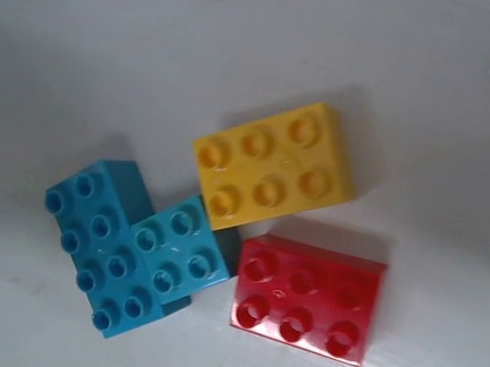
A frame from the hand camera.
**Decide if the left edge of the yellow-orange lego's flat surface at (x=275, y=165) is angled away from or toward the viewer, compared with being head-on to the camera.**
away from the viewer

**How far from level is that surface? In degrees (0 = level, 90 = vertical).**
1°

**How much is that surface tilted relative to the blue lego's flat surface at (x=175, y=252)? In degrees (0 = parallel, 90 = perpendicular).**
0°

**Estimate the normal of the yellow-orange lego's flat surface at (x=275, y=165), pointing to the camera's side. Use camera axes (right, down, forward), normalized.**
(-0.42, 0.01, -0.91)

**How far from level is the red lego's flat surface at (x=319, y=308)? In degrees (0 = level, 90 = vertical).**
3°

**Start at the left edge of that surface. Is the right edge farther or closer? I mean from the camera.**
closer

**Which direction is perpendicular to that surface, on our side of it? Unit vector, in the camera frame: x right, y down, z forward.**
(-0.42, -0.03, -0.91)

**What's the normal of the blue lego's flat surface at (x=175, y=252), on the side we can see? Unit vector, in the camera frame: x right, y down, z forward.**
(-0.42, 0.02, -0.91)

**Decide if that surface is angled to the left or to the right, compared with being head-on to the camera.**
to the left

